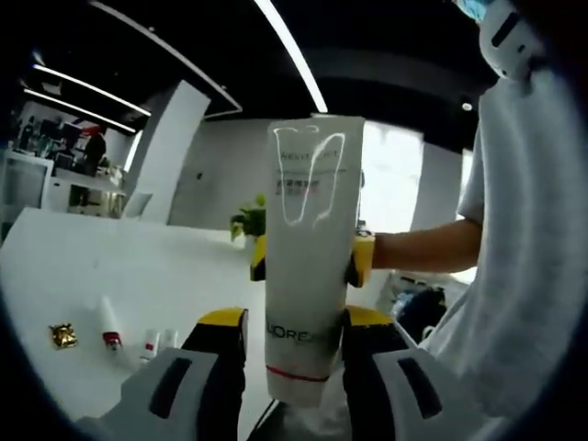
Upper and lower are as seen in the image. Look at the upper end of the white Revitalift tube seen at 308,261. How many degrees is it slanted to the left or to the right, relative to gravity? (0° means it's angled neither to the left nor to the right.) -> 13 deg to the left
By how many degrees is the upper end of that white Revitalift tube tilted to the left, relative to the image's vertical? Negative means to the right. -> -5
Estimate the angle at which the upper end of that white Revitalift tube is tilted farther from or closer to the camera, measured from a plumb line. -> 3 deg farther from the camera
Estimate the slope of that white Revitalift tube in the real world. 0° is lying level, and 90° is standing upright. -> 77 deg
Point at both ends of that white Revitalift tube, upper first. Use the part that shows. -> 317,113 and 293,405
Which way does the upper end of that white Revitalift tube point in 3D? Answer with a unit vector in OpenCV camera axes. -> x=0.08, y=-0.99, z=0.07
